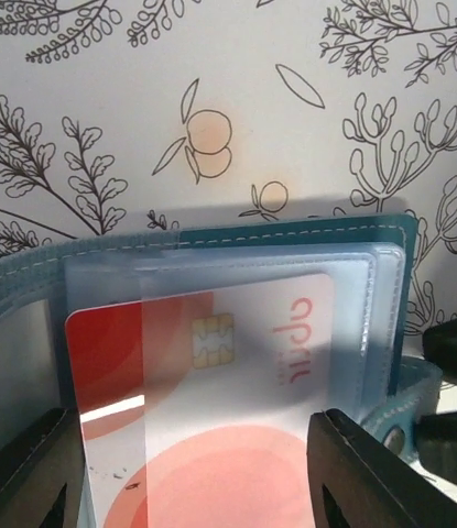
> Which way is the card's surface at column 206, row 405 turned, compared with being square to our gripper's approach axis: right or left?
right
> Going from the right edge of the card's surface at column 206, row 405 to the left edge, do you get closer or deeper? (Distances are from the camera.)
closer
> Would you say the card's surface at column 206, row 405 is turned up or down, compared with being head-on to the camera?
down
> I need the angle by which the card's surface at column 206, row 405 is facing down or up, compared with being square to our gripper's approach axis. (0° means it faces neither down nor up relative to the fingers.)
7° up
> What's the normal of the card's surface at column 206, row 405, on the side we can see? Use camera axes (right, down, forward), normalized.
x=0.36, y=0.30, z=-0.89
